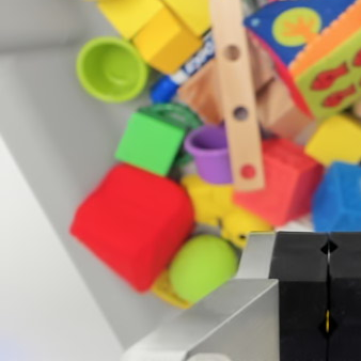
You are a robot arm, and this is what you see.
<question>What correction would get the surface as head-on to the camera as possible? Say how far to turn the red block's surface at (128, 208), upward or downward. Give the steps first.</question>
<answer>Normal (right, down, forward): [-0.16, -0.34, -0.93]
Result: turn it down by 18 degrees</answer>
